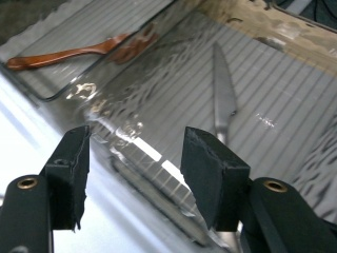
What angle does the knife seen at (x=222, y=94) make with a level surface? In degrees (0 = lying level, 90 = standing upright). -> 2°
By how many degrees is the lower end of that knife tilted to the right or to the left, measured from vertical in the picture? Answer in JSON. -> {"direction": "right", "degrees": 2}
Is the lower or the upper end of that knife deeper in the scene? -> upper
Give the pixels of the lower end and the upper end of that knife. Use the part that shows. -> (x=224, y=144) and (x=220, y=41)
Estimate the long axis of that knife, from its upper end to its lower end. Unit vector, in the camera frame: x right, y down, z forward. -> (-0.07, 0.87, -0.49)
